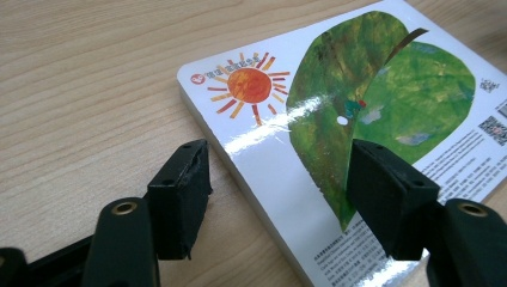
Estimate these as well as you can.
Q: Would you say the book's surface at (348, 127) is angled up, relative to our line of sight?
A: Yes
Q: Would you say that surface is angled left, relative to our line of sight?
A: No
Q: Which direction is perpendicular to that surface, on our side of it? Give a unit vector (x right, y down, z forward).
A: x=0.12, y=-0.47, z=-0.87
